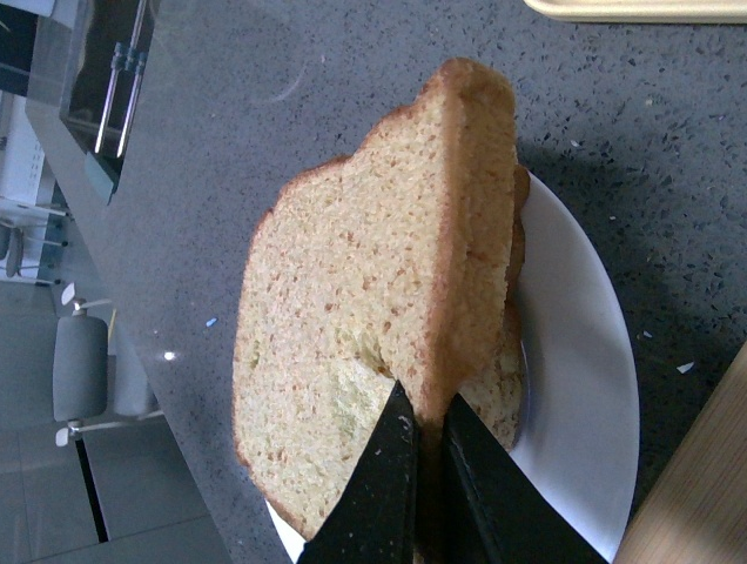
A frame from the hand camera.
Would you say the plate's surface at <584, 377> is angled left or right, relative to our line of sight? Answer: left
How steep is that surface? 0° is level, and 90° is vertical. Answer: 1 degree
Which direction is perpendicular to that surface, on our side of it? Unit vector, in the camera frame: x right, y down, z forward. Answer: (-0.73, -0.10, -0.68)
